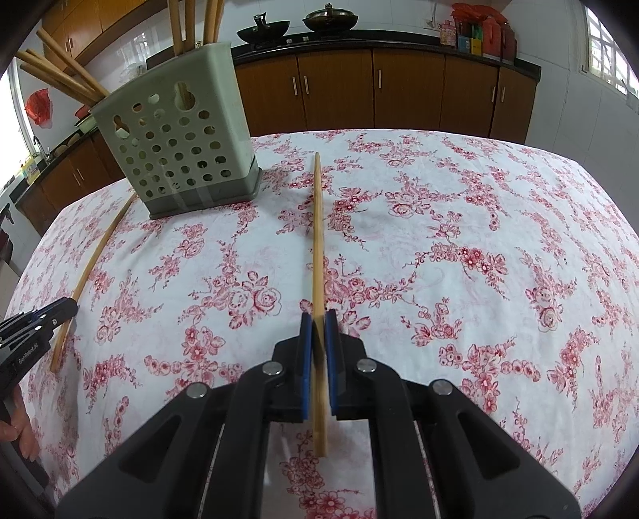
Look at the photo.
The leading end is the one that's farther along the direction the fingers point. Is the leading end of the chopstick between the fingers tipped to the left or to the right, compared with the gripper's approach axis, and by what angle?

Left by 1°.

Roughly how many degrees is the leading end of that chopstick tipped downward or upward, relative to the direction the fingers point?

Up by 36°.

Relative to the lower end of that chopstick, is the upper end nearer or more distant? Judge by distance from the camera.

More distant.

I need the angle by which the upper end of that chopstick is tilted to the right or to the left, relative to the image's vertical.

0°.

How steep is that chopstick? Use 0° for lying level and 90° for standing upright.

1°.

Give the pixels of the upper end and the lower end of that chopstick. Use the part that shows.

(317, 152) and (320, 456)

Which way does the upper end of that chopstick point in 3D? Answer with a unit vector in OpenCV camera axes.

[-0.01, -0.78, 0.63]

